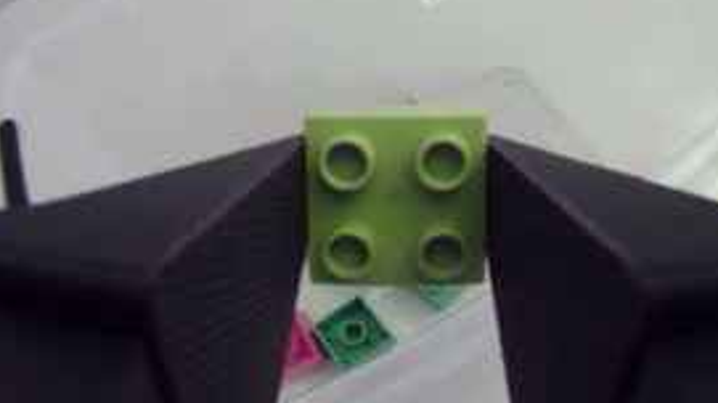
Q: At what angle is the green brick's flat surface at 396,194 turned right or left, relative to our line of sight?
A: 0°
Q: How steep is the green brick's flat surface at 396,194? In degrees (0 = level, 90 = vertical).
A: 39°
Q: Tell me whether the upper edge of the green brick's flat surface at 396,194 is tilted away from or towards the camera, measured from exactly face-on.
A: Towards
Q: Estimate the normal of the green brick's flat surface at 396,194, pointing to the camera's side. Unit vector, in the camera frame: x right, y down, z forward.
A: [-0.06, 0.29, -0.95]
